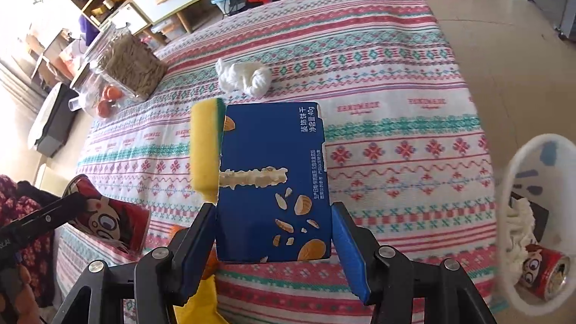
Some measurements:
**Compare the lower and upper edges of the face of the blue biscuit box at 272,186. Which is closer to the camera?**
lower

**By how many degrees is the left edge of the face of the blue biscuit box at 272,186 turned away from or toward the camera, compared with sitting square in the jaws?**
1° toward

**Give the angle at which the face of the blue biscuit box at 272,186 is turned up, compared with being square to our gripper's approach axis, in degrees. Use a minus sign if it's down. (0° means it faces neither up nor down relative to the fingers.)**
37

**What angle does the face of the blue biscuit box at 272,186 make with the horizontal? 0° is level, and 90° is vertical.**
24°

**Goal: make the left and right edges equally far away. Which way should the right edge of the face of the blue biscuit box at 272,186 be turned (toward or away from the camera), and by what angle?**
turn it 1° toward the camera

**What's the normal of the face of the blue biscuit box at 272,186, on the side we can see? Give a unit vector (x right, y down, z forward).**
[0.08, -0.32, -0.94]

